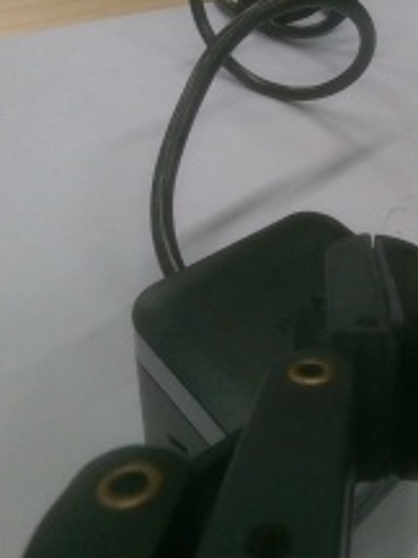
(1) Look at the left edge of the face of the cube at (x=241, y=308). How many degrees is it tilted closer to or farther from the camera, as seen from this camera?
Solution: Closer to the camera by 6°.
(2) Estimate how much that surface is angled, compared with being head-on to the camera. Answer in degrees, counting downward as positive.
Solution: -39
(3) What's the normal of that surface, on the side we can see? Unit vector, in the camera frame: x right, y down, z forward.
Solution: x=0.04, y=-0.66, z=-0.75
